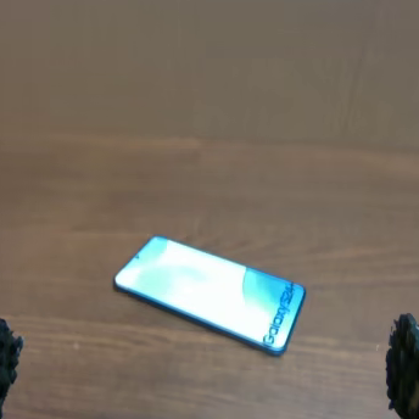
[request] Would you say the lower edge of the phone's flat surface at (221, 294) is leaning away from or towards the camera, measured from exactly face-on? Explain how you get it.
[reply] Normal (right, down, forward): (0.01, -0.80, -0.60)
Result: towards
